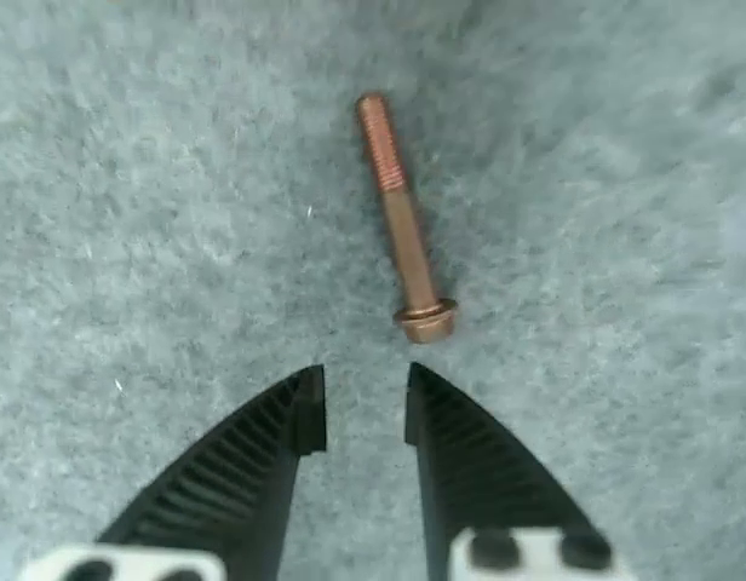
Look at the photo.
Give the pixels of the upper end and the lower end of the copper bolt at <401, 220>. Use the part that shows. <368, 92> and <433, 341>
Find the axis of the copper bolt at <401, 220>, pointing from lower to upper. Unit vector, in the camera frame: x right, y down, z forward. (-0.26, -0.95, -0.17)
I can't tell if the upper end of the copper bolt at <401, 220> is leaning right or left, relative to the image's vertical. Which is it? Left.
